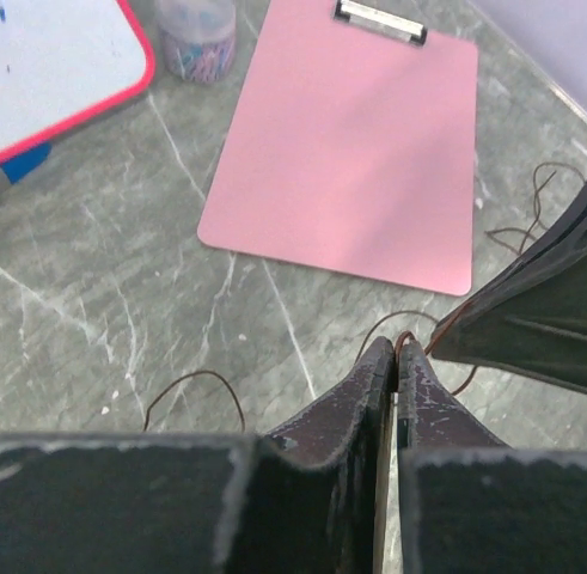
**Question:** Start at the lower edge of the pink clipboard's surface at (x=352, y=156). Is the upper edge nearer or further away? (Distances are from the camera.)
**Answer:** further away

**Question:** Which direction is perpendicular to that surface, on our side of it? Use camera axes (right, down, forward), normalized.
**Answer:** [0.08, -0.42, -0.91]

